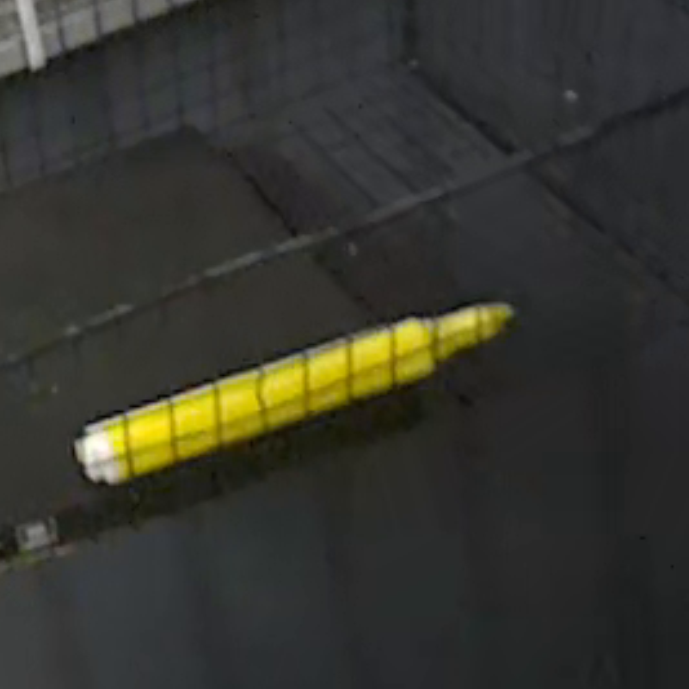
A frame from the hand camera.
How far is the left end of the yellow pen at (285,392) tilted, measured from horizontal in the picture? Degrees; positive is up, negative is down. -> -19
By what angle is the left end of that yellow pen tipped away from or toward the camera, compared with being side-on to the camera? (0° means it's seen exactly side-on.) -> 22° toward
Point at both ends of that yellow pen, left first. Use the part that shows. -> (78,462) and (513,314)
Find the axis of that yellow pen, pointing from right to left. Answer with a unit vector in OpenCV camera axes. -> [-0.86, 0.31, -0.41]
